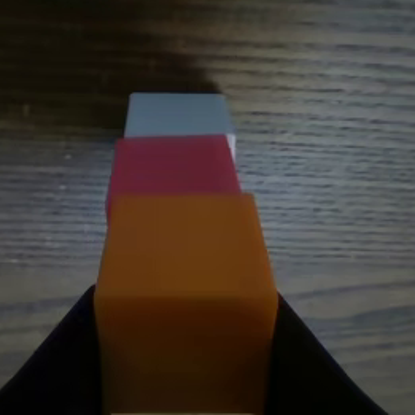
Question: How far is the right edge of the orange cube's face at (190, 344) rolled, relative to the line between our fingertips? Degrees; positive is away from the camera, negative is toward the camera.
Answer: 1

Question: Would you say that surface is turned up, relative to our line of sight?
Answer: no

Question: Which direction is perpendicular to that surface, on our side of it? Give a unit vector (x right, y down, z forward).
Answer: x=0.01, y=0.47, z=-0.88

